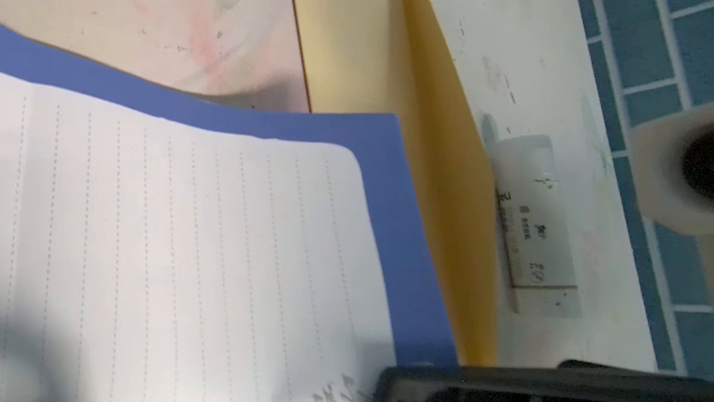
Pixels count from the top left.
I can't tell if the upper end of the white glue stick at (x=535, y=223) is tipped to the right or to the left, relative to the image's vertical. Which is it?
Left
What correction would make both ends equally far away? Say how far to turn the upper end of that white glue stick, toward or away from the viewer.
Turn it 3° toward the viewer
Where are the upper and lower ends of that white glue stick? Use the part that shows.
(x=518, y=136) and (x=552, y=316)
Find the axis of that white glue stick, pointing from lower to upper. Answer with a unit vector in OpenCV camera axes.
(-0.11, -0.99, 0.11)
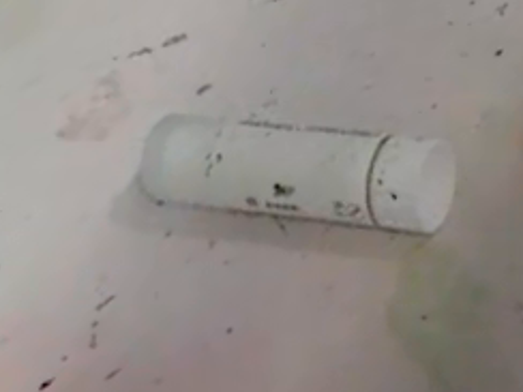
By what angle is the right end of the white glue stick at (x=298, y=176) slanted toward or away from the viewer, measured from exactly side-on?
32° toward
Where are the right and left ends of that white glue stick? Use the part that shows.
(x=452, y=193) and (x=138, y=158)
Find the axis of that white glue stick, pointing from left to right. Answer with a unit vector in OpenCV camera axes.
(0.83, 0.13, -0.54)
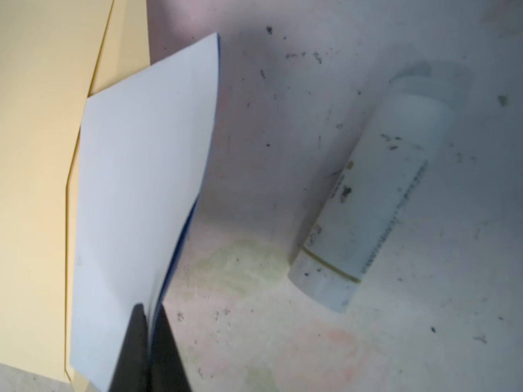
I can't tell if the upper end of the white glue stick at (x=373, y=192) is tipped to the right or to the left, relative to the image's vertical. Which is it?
Right
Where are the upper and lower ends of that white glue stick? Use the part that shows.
(x=448, y=63) and (x=312, y=298)
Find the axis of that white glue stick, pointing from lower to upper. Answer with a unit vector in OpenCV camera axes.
(0.47, -0.88, -0.03)
